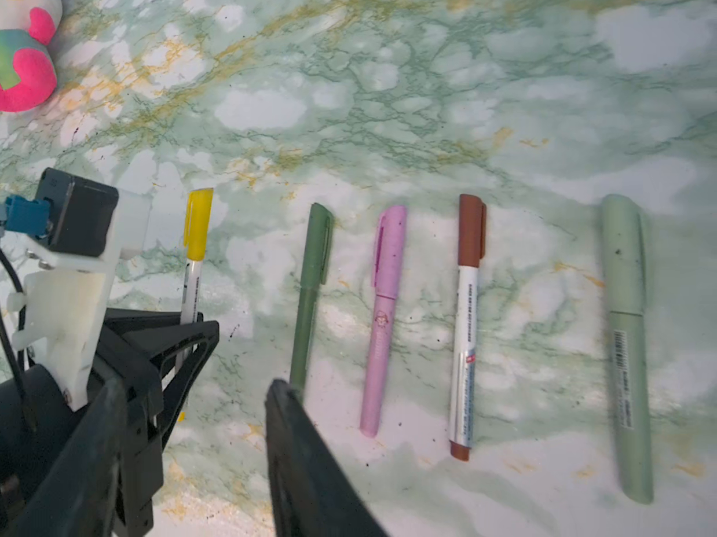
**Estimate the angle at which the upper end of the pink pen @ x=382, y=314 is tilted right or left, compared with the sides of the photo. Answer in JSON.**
{"direction": "right", "degrees": 6}

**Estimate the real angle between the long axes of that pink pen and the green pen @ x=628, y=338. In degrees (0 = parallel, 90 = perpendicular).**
4°

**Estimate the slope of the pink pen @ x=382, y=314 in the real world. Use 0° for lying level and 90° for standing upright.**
0°

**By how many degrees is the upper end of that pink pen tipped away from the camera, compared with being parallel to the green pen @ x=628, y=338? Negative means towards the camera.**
2

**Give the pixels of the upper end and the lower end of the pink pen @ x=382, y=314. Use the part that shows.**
x=394, y=204 and x=370, y=437

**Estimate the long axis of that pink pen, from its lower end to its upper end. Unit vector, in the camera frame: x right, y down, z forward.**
[0.15, -0.99, 0.06]

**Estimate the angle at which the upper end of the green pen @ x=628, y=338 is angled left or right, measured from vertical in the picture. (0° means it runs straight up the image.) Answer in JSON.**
{"direction": "left", "degrees": 3}

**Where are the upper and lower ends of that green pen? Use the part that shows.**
x=621, y=195 and x=635, y=501

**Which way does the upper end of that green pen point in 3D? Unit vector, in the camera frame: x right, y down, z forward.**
[0.10, -0.99, 0.03]

